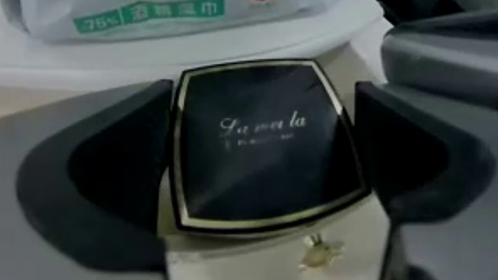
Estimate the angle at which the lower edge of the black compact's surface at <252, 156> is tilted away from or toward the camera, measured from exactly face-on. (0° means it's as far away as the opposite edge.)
toward the camera by 7°
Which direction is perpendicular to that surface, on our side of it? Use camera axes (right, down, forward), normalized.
(0.00, -0.18, -0.98)
